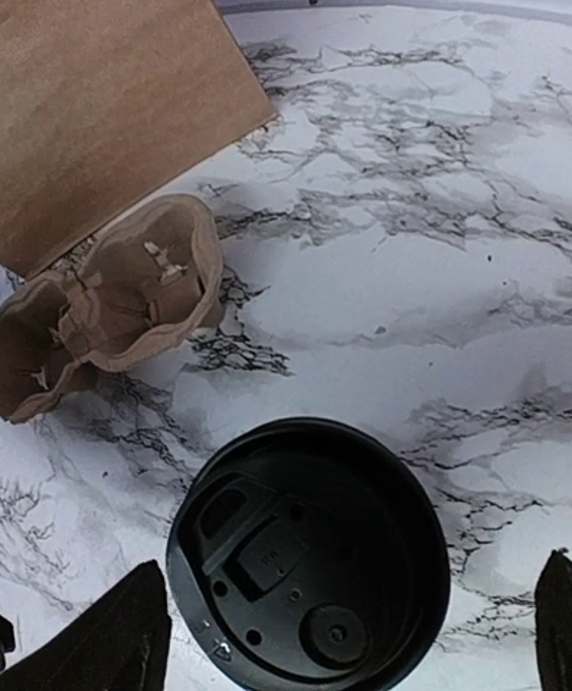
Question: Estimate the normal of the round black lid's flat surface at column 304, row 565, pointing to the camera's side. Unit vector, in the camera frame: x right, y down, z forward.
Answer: x=-0.35, y=-0.27, z=-0.90

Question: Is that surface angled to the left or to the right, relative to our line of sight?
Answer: left

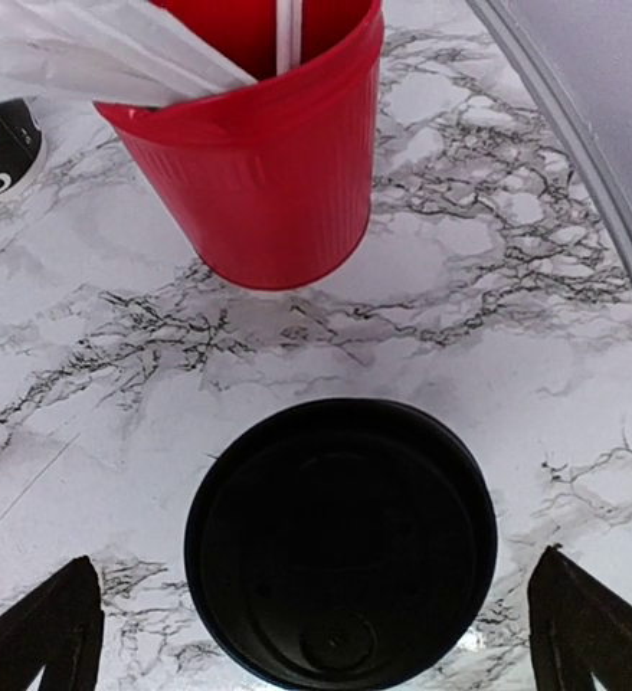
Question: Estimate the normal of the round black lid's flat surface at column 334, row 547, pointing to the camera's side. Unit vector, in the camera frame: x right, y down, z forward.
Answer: x=-0.06, y=-0.16, z=-0.99

